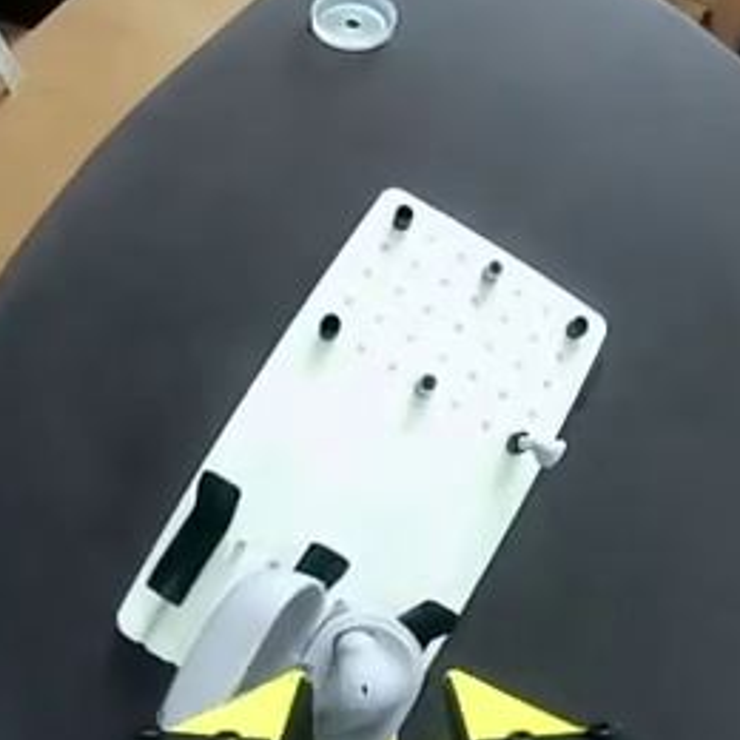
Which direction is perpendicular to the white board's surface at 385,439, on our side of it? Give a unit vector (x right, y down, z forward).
[0.11, -0.23, -0.97]
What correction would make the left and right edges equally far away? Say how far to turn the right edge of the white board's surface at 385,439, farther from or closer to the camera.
turn it 8 degrees closer to the camera
